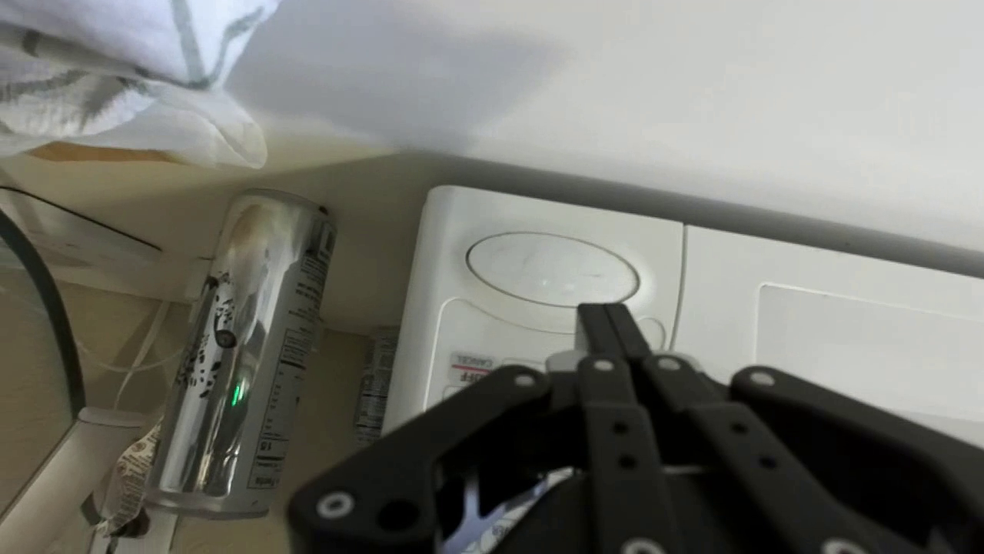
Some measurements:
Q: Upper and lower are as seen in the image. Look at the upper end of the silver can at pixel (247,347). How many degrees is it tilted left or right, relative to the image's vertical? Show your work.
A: Ends: upper (284,193); lower (205,519)
Result: right by 14°
